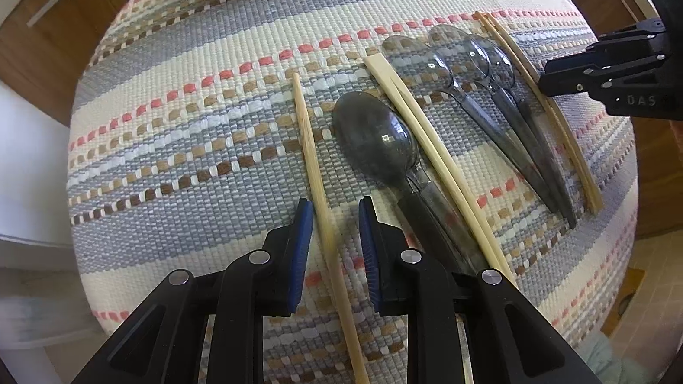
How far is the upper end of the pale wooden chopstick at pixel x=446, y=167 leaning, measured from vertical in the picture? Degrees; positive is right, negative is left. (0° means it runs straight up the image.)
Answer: -31
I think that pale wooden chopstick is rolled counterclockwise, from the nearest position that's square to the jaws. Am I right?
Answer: yes
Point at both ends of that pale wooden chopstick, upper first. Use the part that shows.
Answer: x=370, y=54 and x=508, y=286
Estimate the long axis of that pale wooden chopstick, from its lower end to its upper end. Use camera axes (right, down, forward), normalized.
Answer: [-0.50, -0.86, 0.05]
